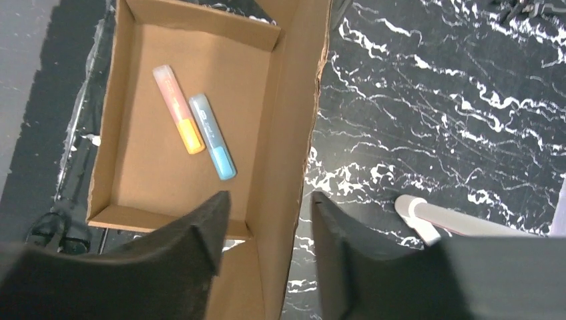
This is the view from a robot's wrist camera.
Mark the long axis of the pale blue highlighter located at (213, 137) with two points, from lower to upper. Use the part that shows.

(229, 179) and (196, 94)

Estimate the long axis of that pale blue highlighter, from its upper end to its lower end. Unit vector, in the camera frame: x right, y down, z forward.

(0.36, 0.93, 0.01)

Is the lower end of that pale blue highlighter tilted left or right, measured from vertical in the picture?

right

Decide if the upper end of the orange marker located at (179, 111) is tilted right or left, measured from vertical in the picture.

left

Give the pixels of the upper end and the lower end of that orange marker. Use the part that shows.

(159, 66) and (198, 152)

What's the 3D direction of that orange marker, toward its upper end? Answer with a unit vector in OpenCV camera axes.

(-0.39, -0.92, -0.11)

